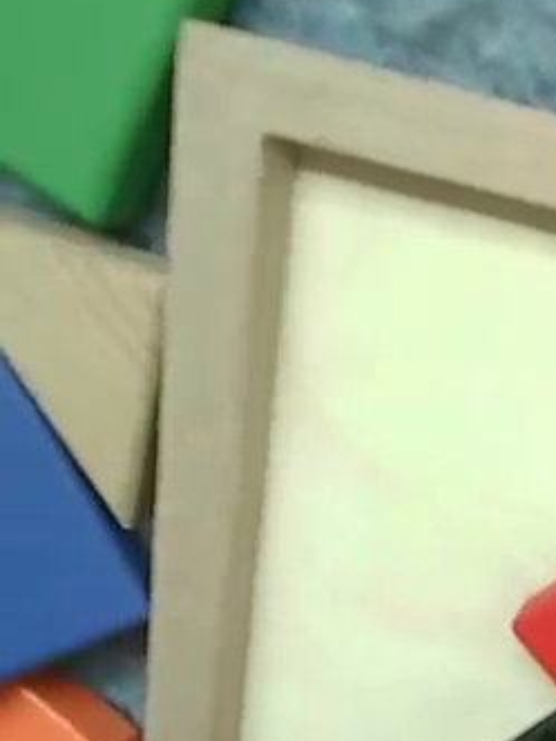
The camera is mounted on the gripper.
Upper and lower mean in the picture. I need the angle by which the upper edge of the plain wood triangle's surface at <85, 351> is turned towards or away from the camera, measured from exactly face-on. towards by 15°
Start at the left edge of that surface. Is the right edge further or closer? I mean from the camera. closer
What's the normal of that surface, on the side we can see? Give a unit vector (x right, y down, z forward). (-0.42, 0.22, -0.88)
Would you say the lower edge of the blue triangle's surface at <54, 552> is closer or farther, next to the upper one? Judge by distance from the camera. farther
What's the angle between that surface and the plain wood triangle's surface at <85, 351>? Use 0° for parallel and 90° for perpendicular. 14°
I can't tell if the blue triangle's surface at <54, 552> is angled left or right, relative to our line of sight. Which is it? left
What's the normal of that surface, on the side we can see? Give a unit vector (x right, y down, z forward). (-0.24, 0.08, -0.97)
